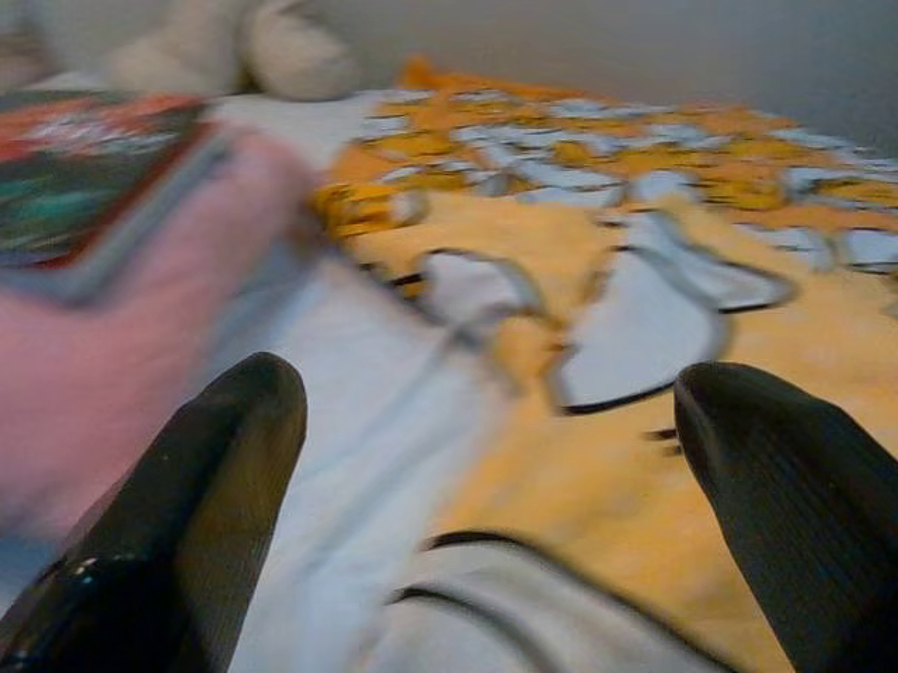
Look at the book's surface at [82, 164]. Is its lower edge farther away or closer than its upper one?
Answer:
Closer.
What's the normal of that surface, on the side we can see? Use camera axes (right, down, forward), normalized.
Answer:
[0.11, -0.75, -0.65]
